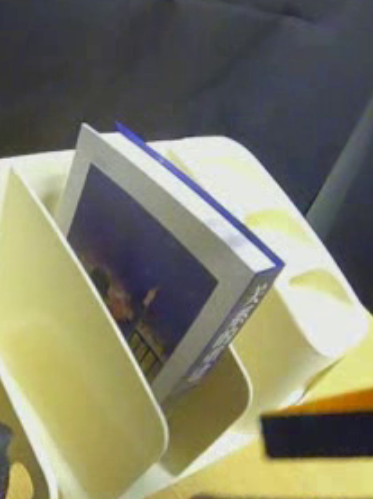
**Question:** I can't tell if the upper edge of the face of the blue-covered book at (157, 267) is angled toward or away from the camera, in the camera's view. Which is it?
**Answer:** toward the camera

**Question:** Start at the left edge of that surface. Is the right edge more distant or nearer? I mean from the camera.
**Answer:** nearer

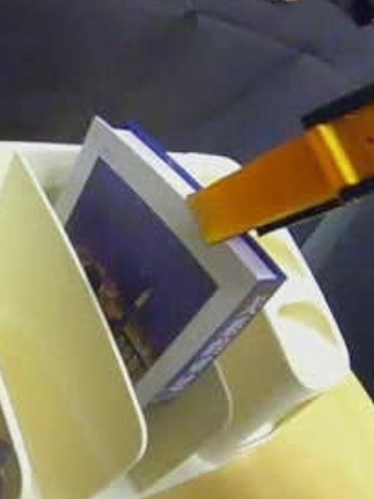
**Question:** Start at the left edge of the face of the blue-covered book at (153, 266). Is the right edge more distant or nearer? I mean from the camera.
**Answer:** nearer

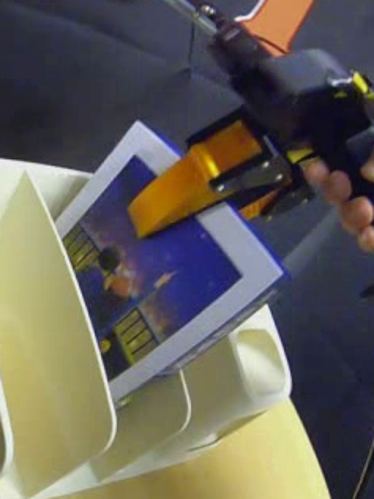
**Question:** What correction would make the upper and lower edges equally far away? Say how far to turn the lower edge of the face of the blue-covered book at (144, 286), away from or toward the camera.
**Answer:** turn it away from the camera by 6 deg

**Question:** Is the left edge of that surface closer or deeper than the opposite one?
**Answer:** deeper

